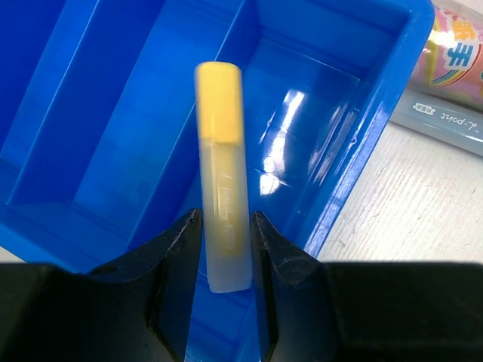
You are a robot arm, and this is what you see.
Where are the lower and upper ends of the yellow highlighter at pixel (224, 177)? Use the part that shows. (230, 292) and (218, 61)
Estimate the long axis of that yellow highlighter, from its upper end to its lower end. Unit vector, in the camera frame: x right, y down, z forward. x=0.04, y=0.99, z=0.09
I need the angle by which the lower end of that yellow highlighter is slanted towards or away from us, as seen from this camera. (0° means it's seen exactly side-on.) away from us by 5°
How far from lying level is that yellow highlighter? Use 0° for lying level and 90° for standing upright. 5°
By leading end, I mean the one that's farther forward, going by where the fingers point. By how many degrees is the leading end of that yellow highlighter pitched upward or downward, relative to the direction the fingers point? upward by 45°
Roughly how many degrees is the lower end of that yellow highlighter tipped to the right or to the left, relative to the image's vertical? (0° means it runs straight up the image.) to the right by 3°
